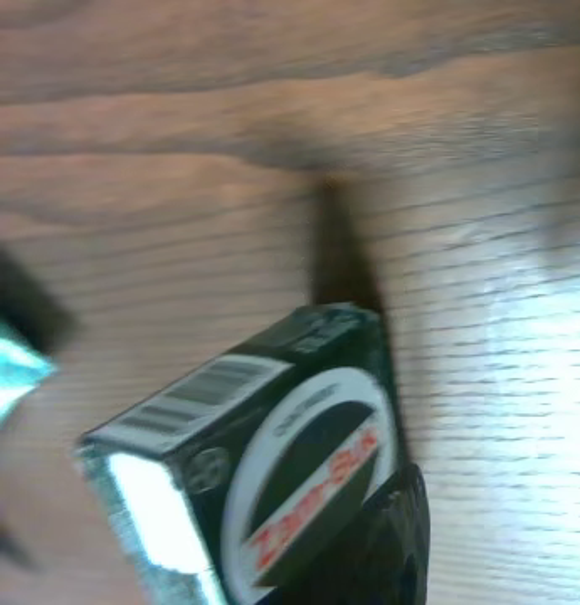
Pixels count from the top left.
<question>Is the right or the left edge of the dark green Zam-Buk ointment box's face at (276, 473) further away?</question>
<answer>right</answer>
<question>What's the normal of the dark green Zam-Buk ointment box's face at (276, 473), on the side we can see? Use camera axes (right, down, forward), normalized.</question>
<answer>x=0.73, y=0.05, z=-0.68</answer>
